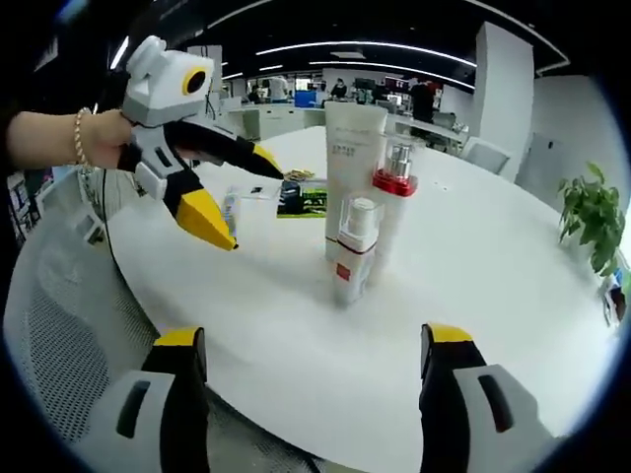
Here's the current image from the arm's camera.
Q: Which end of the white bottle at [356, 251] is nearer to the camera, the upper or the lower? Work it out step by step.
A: Ends: upper [365, 197]; lower [345, 305]
Axis, lower to upper (right, down, forward): [0.04, -0.84, -0.54]
Result: upper
